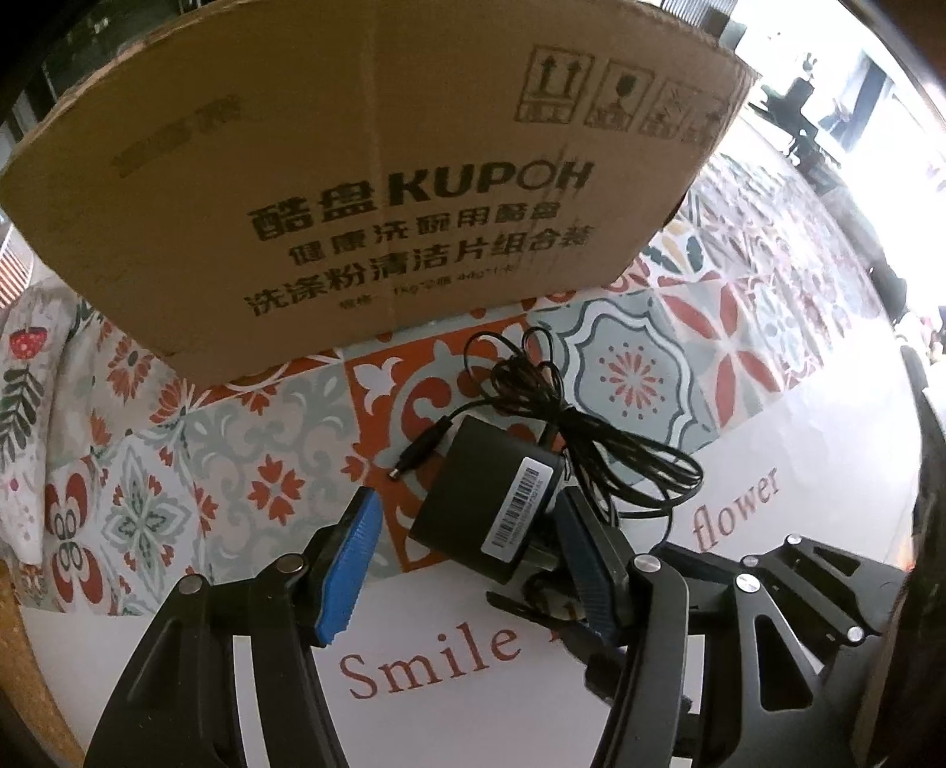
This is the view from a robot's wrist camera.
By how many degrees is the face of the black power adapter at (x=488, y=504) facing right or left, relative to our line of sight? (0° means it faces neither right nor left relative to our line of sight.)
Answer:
0 degrees
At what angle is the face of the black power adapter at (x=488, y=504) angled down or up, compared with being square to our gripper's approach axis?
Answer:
28 degrees up
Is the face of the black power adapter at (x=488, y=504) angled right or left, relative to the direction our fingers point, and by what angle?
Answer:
4 degrees left
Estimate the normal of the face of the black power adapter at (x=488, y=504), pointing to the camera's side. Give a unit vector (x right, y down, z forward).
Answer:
x=-0.04, y=-0.27, z=-0.96
